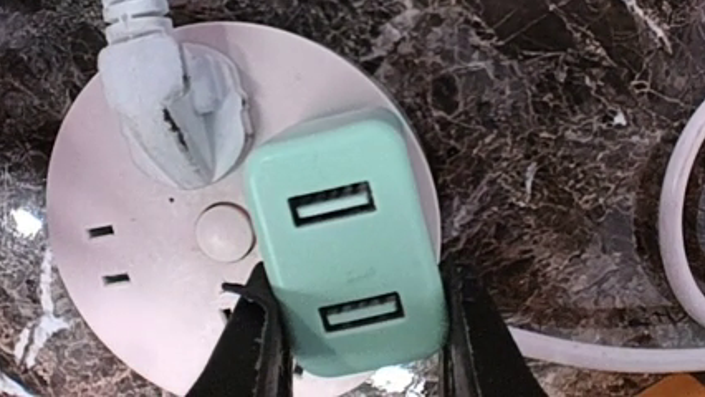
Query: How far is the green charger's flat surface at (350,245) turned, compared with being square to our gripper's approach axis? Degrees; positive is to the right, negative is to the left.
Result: 0
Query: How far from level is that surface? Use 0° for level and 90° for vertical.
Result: 2 degrees
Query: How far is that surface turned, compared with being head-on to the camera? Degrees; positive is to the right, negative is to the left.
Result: -3
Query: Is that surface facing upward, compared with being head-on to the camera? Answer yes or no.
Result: no
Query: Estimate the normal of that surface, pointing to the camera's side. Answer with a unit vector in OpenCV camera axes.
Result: (-0.05, 0.18, -0.98)
